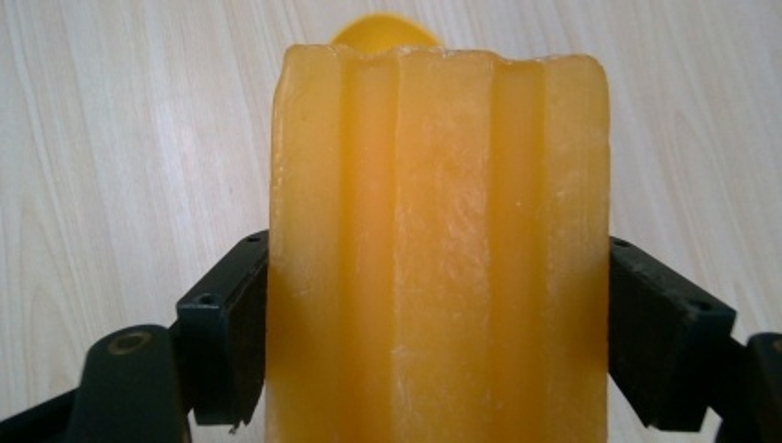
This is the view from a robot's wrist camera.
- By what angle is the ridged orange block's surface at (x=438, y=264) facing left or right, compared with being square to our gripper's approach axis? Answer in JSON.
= {"direction": "left", "degrees": 2}
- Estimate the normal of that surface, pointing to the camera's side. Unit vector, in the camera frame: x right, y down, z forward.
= x=-0.02, y=-0.04, z=-1.00
